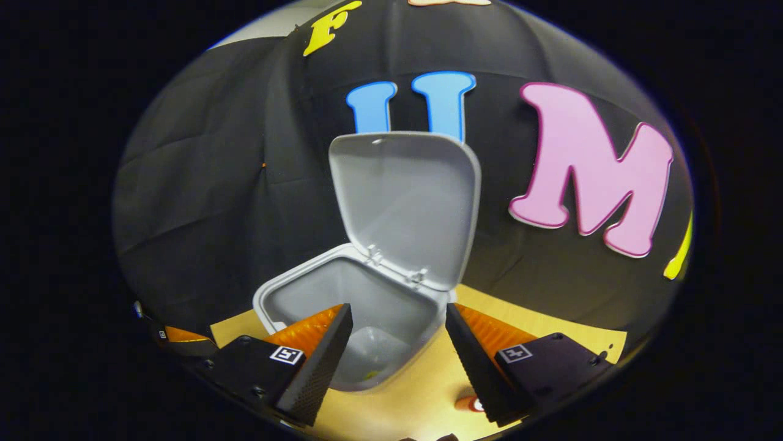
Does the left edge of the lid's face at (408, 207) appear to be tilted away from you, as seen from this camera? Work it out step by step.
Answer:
Normal (right, down, forward): x=-0.67, y=0.40, z=-0.62
Result: Yes.
